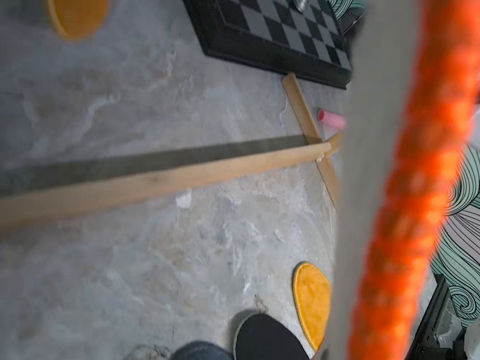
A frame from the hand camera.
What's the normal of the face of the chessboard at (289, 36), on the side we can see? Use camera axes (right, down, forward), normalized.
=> [0.45, -0.38, -0.81]
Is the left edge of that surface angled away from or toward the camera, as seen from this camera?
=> toward
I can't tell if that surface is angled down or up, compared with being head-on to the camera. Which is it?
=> up
